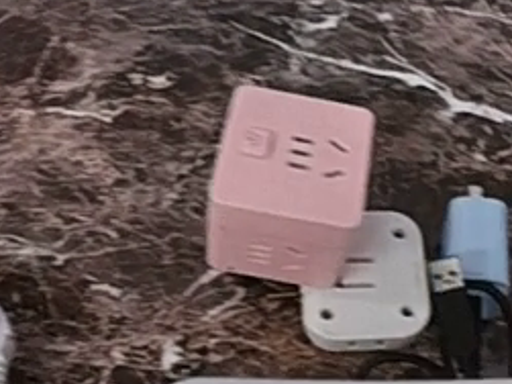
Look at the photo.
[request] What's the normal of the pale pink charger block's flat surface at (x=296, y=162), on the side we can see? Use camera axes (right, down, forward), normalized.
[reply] [0.07, -0.51, -0.86]
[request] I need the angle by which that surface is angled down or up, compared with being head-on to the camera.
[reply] 33° up.
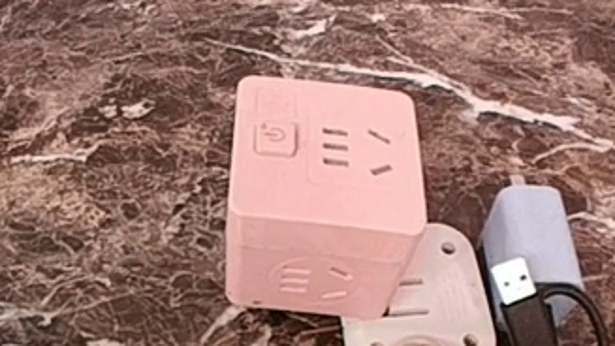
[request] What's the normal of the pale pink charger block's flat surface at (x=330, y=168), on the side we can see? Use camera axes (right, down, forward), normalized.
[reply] [0.12, -0.61, -0.78]
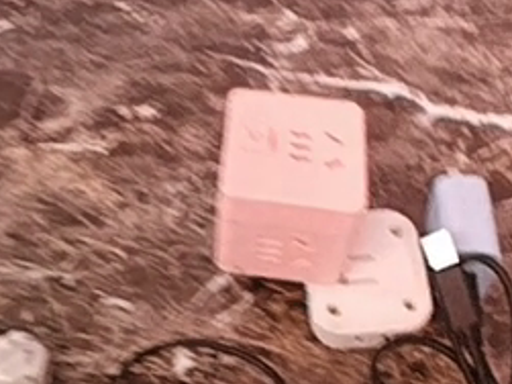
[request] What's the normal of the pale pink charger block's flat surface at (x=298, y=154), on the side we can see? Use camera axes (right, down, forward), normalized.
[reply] [0.06, -0.59, -0.81]
